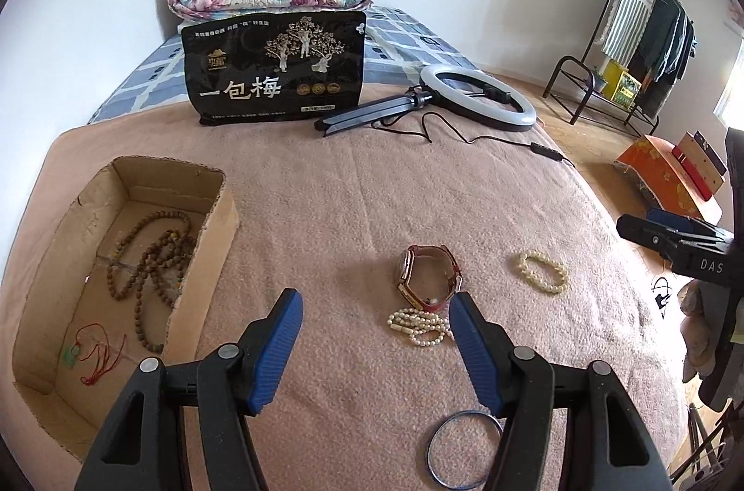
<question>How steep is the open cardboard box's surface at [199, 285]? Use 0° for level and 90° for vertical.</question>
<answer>83 deg</answer>
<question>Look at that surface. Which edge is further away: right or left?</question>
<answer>Right</answer>
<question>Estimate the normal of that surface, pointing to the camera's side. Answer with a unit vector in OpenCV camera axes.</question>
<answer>x=0.96, y=0.19, z=0.19</answer>
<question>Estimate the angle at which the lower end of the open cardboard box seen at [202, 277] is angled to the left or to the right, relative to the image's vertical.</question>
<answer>19 deg left</answer>
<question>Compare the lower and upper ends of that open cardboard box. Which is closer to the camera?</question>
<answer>Lower</answer>
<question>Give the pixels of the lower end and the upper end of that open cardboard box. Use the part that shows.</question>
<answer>[178, 365] and [236, 192]</answer>
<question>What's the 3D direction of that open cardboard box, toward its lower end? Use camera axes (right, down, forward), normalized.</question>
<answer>x=-0.06, y=0.84, z=-0.53</answer>
